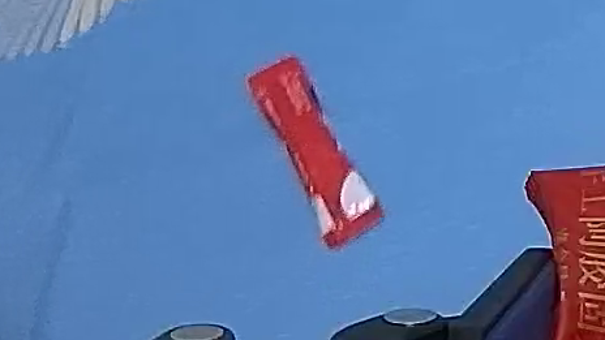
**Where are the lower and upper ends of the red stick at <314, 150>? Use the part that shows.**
<360, 236> and <270, 63>

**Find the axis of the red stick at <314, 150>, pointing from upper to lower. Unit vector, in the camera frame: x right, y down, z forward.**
x=0.31, y=0.61, z=-0.73

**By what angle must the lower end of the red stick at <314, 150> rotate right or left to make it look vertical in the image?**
turn it left by 27 degrees

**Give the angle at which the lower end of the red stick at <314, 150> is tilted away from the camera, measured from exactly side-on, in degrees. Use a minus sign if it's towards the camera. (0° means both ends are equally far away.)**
-48

